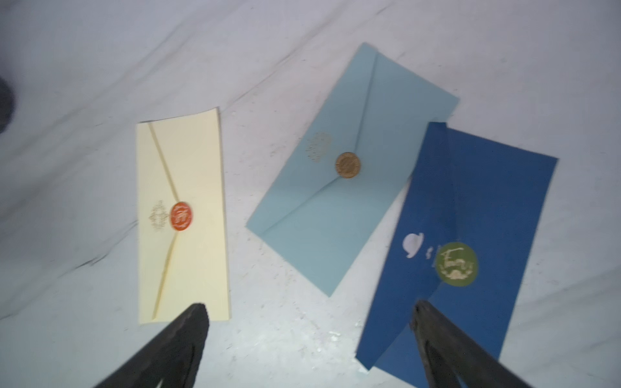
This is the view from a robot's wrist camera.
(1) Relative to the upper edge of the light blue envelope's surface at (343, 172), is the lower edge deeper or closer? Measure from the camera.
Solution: Closer.
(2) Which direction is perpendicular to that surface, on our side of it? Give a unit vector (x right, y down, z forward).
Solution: (-0.16, -0.08, -0.98)
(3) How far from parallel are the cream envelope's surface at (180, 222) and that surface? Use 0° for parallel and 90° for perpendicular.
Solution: 0 degrees.
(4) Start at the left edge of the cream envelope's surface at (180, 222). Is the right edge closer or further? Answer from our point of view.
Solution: Closer.
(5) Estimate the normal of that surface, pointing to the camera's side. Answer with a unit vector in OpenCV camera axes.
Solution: (-0.16, -0.08, -0.98)
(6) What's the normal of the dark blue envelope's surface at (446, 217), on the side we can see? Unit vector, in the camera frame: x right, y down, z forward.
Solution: (-0.15, -0.08, -0.99)
